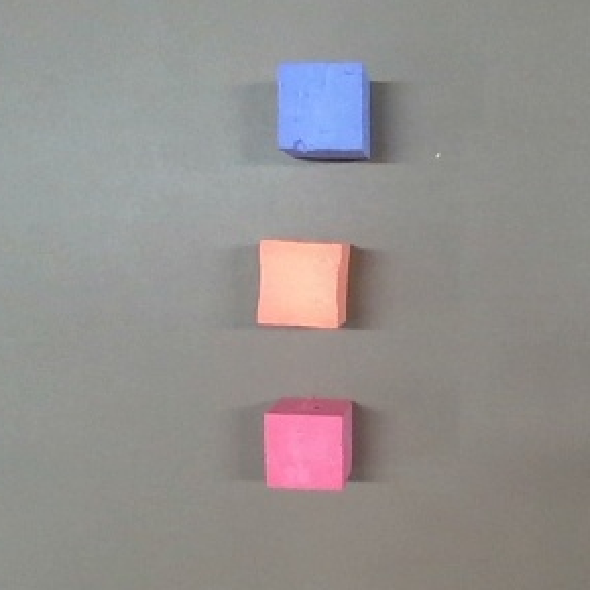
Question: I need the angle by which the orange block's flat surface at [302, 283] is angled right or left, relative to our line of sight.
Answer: left by 8 degrees

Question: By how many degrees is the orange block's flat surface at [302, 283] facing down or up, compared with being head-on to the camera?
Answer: down by 1 degree

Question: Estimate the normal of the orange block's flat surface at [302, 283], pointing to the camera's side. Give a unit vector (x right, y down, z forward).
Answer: (-0.14, 0.03, -0.99)

